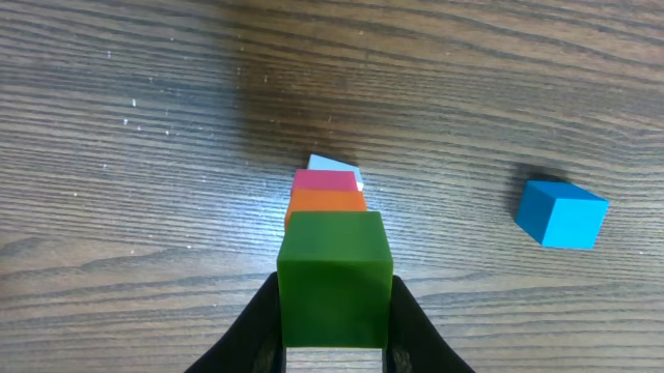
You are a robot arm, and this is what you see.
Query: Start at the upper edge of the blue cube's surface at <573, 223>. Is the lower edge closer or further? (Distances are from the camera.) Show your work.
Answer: Normal (right, down, forward): x=-0.01, y=0.31, z=-0.95
Result: further
